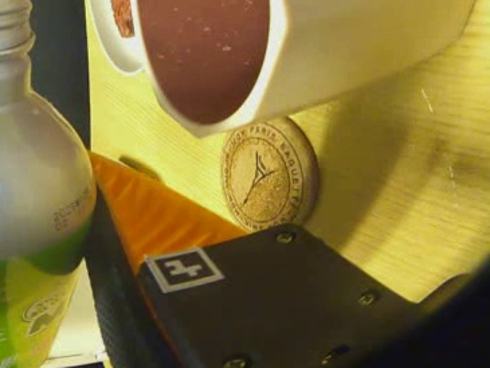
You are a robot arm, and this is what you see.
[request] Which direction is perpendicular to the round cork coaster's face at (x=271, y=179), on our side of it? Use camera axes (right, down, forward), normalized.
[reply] (-0.80, 0.27, -0.54)
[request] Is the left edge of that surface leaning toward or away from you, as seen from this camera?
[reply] away
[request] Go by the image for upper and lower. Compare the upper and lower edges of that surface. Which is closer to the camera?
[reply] upper
